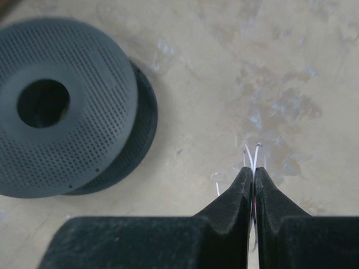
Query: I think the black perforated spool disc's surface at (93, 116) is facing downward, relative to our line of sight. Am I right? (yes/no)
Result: No
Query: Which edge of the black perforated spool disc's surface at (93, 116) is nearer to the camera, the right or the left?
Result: Right
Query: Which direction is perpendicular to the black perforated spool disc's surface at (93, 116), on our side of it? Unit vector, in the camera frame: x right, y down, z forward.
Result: x=-0.24, y=-0.20, z=-0.95
